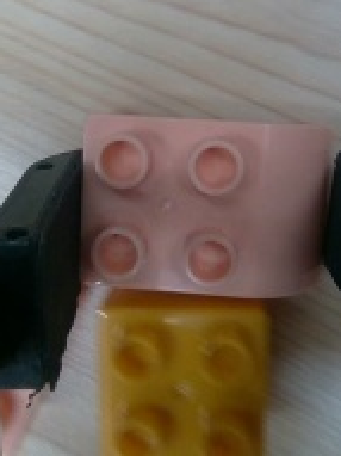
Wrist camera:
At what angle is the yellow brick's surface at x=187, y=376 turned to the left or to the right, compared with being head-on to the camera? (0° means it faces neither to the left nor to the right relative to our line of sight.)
0°

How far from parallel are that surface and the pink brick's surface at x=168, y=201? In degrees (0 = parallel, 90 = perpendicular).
7°

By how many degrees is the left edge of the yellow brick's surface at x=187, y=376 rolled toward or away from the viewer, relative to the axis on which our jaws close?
away by 3°

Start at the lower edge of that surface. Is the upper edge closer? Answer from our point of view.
yes

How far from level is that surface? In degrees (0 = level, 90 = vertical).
7°

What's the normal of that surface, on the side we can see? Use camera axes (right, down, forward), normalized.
[-0.02, 0.10, -0.99]

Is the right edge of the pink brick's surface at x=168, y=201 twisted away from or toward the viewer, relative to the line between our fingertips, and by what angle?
toward by 7°

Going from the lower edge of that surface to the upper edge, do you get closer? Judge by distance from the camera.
yes

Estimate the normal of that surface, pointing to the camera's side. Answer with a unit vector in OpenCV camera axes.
[-0.09, 0.20, -0.98]

